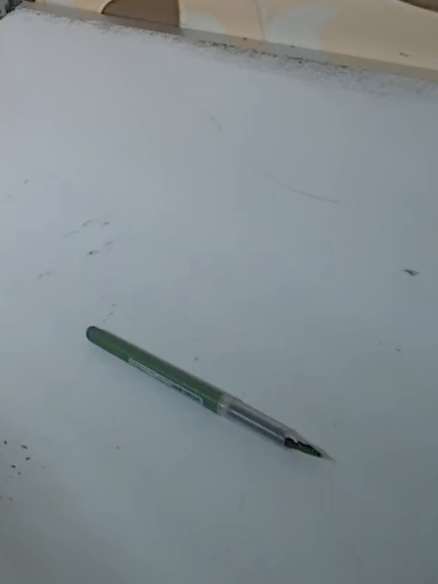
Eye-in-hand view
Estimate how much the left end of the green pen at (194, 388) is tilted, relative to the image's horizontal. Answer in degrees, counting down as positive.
-28
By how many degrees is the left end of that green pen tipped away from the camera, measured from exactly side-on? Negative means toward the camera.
19
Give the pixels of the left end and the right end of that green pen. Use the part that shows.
(86, 330) and (326, 458)
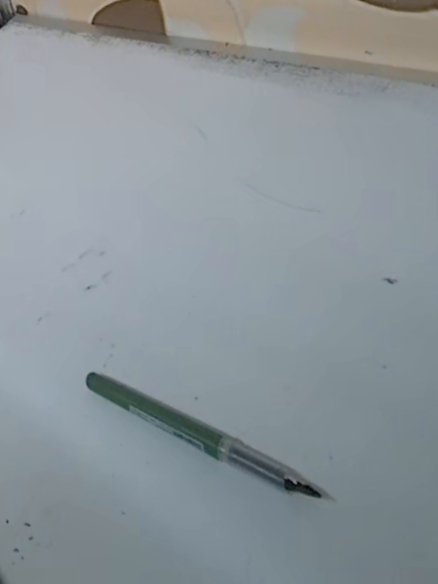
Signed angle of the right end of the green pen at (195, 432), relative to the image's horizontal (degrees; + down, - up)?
27
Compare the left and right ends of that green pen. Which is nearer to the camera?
right
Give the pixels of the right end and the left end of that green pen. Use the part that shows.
(326, 498) and (86, 377)
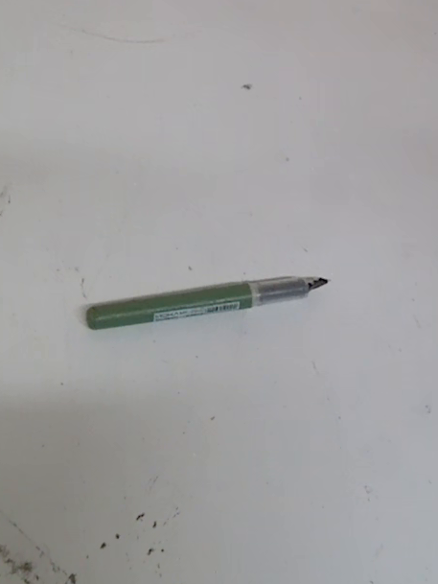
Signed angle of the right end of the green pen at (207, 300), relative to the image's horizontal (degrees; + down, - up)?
-9
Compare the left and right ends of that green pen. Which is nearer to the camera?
left
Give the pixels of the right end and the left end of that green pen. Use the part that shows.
(327, 282) and (86, 319)
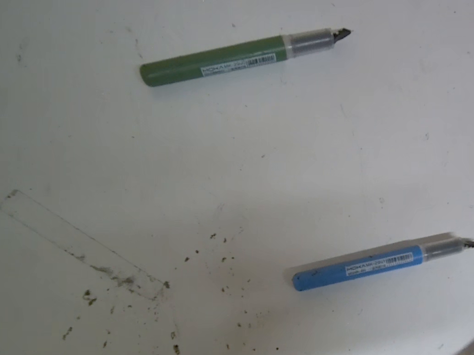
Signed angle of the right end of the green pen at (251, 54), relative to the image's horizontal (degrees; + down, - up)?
-13
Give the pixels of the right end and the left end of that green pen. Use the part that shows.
(350, 32) and (142, 79)
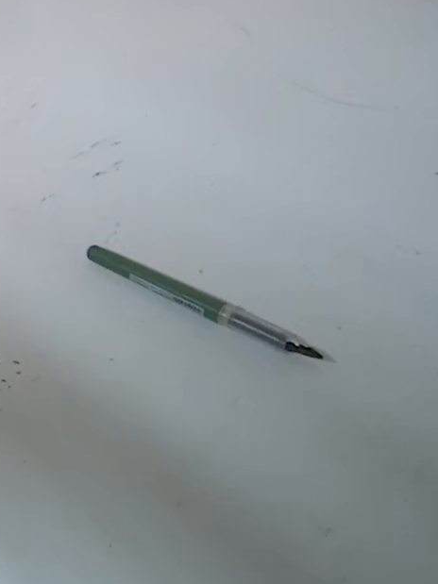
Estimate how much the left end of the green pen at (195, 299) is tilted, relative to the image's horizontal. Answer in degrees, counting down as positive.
-25
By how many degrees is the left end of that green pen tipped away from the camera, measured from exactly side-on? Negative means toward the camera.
18
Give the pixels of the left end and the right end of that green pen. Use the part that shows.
(87, 250) and (326, 359)
